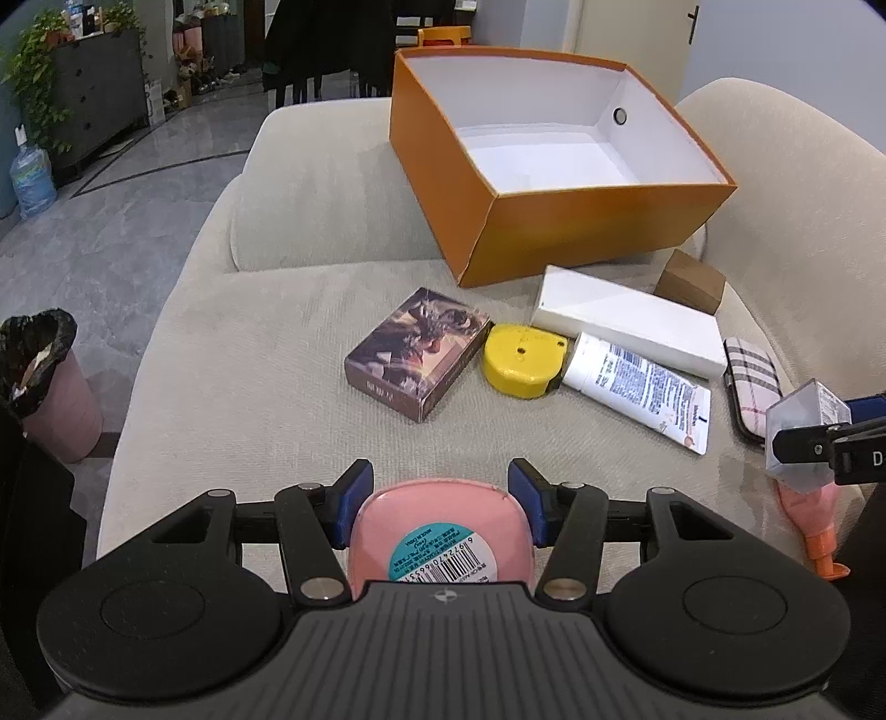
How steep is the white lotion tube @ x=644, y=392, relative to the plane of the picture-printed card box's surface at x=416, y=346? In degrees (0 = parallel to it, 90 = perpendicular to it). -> 8°
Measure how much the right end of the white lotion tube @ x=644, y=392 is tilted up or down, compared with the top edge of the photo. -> down by 27°
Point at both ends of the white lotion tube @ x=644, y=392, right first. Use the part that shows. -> x=716, y=431 and x=570, y=355
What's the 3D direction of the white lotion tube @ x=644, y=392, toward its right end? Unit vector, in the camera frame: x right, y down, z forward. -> x=0.90, y=0.42, z=-0.09
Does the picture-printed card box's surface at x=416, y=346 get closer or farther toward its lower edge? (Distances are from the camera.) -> closer
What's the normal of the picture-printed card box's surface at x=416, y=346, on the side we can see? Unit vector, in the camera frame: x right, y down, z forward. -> x=0.08, y=-0.67, z=-0.74
